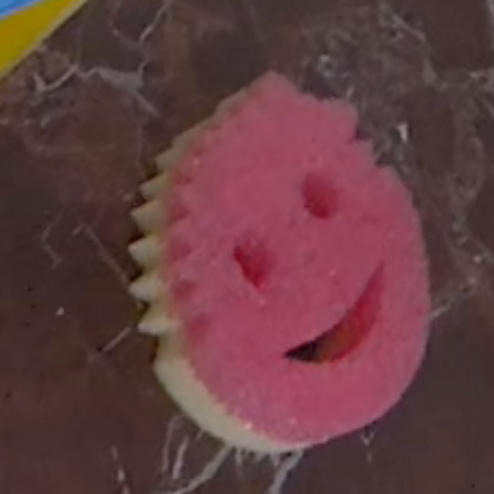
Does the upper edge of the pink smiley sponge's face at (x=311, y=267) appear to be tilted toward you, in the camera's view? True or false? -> false
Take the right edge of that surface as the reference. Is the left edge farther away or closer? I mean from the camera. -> closer
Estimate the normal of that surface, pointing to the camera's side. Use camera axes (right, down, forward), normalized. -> (0.48, -0.21, -0.85)
